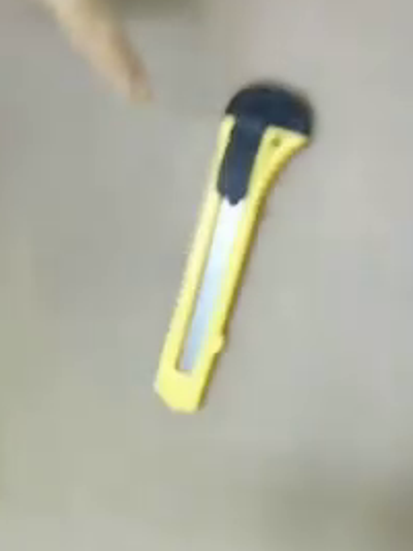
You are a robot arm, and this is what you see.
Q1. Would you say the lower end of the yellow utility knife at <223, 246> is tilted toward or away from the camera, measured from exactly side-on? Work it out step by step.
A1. Ends: lower <170, 408>; upper <271, 84>
Axis, upper to lower (right, down, forward): (-0.30, 0.93, 0.22)
Result: Away.

